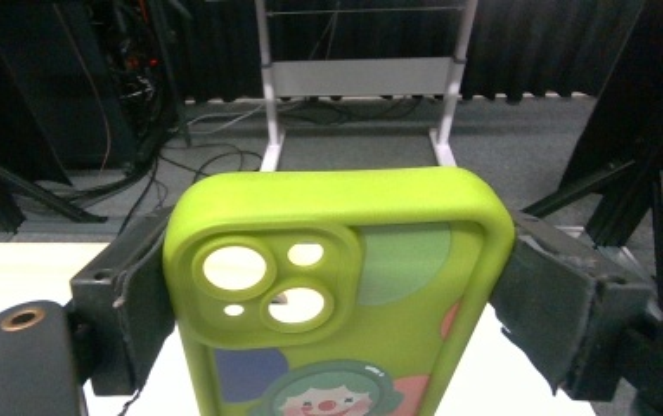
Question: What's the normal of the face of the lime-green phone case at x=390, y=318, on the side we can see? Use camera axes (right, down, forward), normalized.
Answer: x=0.18, y=0.50, z=-0.85

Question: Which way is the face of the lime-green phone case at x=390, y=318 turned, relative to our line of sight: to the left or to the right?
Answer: to the right

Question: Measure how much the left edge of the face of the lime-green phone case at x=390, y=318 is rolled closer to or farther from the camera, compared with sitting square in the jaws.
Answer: 5 deg closer to the camera

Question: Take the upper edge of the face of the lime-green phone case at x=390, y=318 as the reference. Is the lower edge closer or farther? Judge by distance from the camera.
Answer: farther

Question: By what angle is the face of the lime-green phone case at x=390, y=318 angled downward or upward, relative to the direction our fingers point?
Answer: 13 deg downward

